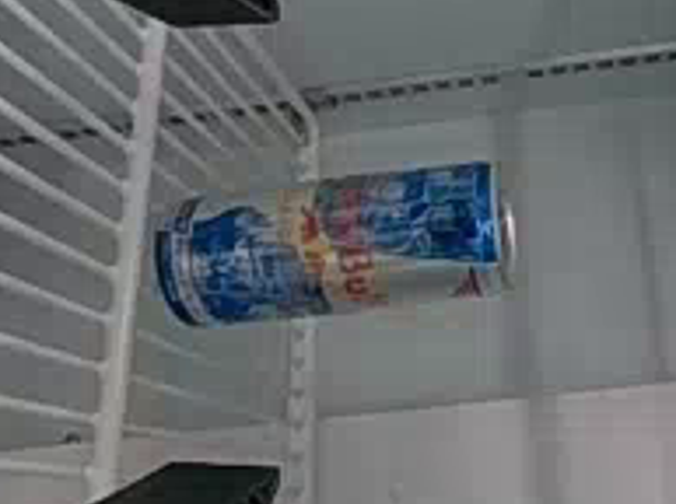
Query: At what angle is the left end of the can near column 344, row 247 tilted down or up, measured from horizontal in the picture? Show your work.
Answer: Ends: left column 156, row 269; right column 513, row 228
Result: 6° down
